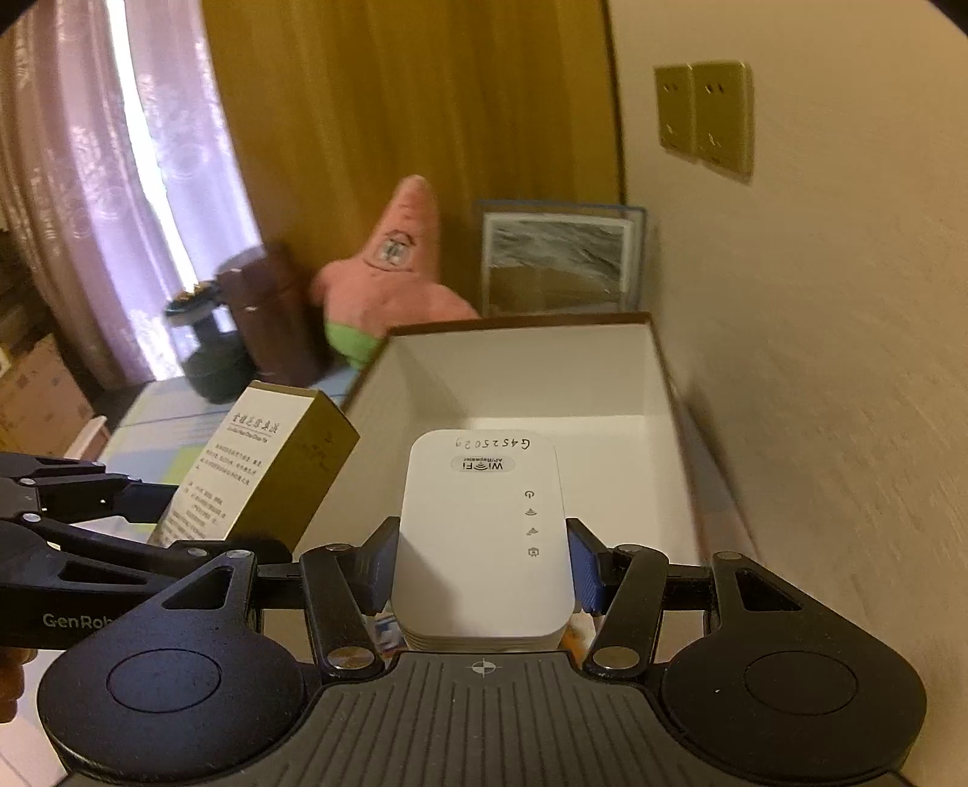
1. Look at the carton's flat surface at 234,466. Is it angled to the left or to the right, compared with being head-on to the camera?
Left
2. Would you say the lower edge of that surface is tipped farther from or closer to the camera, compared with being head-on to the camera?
Closer
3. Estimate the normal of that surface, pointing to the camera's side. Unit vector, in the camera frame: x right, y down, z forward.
[-0.30, -0.62, -0.72]
